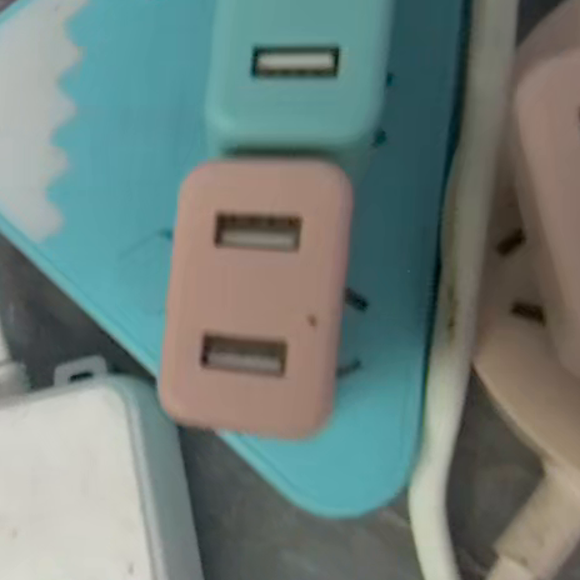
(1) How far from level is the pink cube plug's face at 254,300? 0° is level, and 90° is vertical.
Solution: 7 degrees.
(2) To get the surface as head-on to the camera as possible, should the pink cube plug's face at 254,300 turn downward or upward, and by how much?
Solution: Turn it down by 8 degrees.
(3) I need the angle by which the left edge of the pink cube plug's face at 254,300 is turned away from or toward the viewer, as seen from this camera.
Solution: Away by 6 degrees.
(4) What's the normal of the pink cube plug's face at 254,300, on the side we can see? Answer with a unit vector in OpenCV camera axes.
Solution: (-0.06, -0.15, -0.99)
